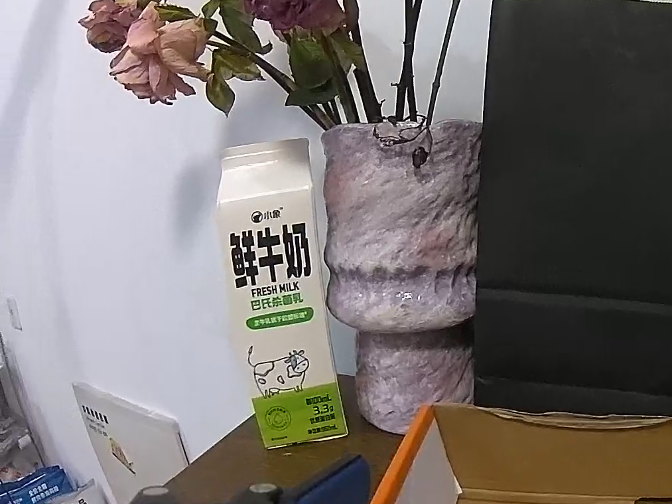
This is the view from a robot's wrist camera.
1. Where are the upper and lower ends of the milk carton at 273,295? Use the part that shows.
262,143 and 301,445
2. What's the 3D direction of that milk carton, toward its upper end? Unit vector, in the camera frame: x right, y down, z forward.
[-0.09, -0.99, -0.14]
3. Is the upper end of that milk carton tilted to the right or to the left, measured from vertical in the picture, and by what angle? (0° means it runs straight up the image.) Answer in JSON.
{"direction": "left", "degrees": 7}
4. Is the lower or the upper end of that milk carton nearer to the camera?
the upper end
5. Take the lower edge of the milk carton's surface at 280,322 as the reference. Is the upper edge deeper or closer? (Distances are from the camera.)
closer
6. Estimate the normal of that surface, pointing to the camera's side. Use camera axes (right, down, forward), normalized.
[0.05, 0.16, -0.99]
